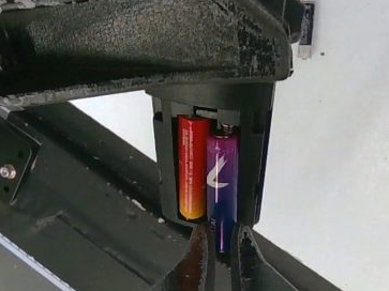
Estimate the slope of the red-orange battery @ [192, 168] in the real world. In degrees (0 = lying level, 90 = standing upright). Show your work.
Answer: Ends: lower [193, 220]; upper [192, 116]
Axis, upper to lower (right, down, forward): x=0.00, y=0.87, z=0.50
Up: x=-0.33, y=0.15, z=-0.93
Result: 20°
